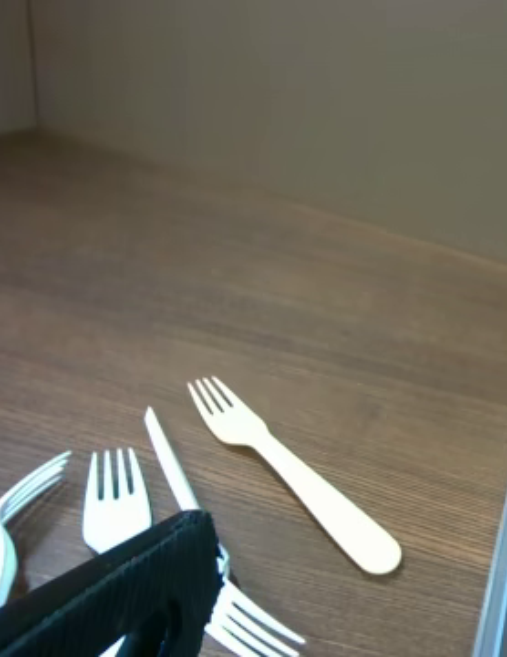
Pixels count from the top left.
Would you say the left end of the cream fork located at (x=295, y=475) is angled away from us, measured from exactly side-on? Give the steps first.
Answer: Ends: left (x=193, y=380); right (x=395, y=567)
Axis, right to left (right, down, forward): x=-0.55, y=-0.47, z=0.69
Result: yes
